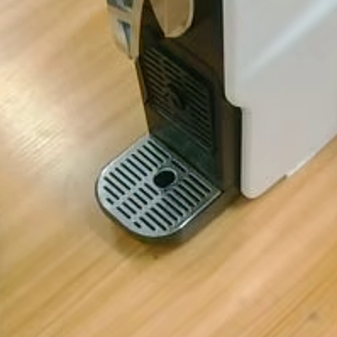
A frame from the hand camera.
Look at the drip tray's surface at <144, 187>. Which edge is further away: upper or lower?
upper
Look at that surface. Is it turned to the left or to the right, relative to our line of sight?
left
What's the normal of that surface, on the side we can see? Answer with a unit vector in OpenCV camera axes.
[-0.08, -0.67, -0.74]
